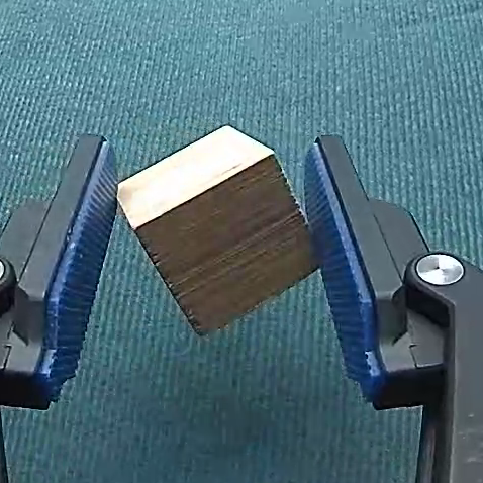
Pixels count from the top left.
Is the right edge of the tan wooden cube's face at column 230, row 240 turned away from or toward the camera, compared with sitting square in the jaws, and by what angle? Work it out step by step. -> Normal (right, down, forward): [0.28, 0.44, -0.85]
Line between the fingertips: [1.00, -0.01, 0.04]
Result: away by 14 deg
